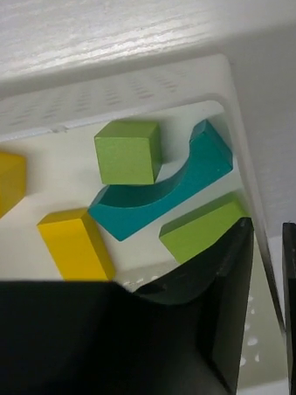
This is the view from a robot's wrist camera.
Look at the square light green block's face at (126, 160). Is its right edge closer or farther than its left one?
Closer.
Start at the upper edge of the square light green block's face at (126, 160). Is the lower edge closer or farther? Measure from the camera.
Farther.
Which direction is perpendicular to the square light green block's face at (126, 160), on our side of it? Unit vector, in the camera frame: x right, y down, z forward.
[-0.20, 0.44, -0.88]
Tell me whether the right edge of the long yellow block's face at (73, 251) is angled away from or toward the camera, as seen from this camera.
Toward.
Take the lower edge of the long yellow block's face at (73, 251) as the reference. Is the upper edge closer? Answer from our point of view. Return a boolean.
True
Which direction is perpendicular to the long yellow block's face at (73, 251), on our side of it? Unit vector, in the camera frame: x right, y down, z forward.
[-0.18, 0.46, -0.87]
